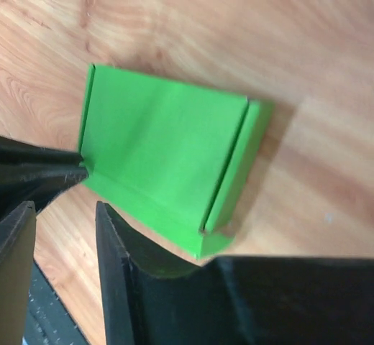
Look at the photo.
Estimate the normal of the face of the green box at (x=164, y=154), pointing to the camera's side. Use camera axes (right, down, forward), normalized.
(-0.49, 0.12, -0.86)

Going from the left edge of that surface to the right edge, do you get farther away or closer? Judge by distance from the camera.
Closer.

